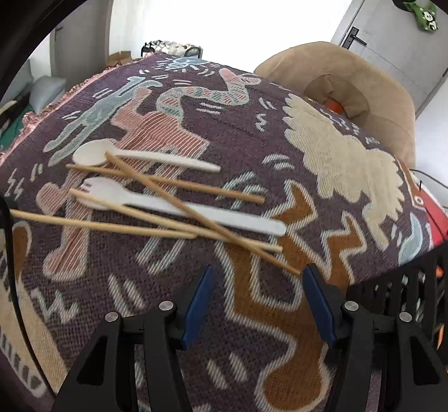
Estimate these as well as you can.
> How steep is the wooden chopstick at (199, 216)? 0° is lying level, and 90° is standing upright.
3°
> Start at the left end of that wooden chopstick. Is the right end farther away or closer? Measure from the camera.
closer
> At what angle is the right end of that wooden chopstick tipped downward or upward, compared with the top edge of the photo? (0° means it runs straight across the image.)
downward by 32°
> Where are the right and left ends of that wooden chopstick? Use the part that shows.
(299, 275) and (105, 153)
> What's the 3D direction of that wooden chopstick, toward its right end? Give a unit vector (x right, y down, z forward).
x=0.85, y=0.51, z=-0.13
